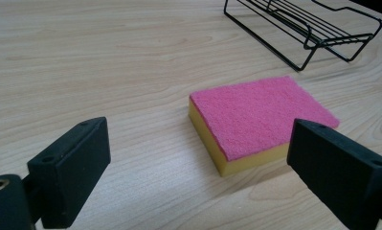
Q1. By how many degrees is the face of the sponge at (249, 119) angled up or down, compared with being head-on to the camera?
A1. Up by 43 degrees.

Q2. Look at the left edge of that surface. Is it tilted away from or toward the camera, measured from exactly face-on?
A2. Toward.

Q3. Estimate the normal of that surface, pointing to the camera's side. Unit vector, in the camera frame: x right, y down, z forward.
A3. (0.13, -0.66, -0.74)

